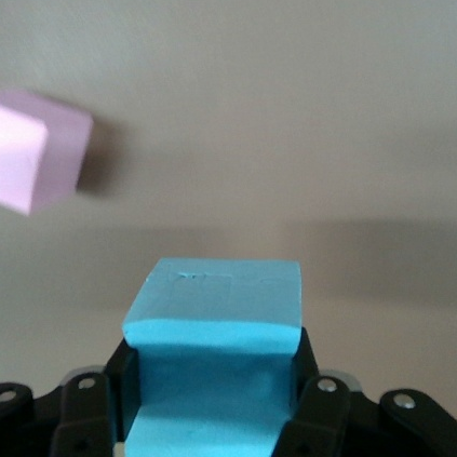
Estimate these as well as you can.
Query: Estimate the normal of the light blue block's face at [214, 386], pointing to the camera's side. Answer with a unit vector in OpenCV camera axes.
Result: [-0.08, 0.30, -0.95]
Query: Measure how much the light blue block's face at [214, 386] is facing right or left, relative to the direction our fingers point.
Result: 3° left
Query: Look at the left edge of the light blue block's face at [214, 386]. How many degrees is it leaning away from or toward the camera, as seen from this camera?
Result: 7° away
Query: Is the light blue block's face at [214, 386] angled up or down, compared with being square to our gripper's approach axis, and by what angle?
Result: 9° down
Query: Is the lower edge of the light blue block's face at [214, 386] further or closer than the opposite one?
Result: further
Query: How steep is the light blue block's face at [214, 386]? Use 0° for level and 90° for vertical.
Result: 6°
